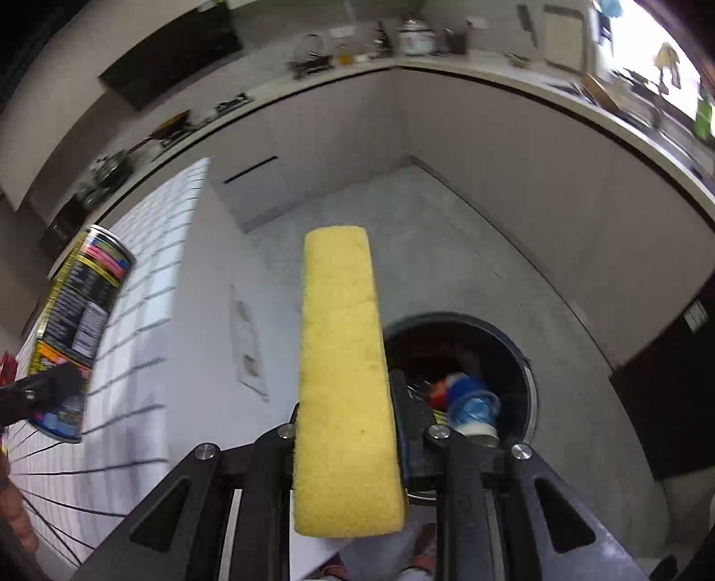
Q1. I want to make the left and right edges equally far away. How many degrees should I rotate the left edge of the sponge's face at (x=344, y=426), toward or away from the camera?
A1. Turn it toward the camera by 2 degrees.

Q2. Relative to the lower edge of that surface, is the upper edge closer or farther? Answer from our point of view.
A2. Farther.

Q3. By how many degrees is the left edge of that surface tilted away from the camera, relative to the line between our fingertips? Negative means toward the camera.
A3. 0

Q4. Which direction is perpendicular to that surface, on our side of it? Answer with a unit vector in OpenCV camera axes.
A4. x=0.01, y=-0.69, z=-0.73

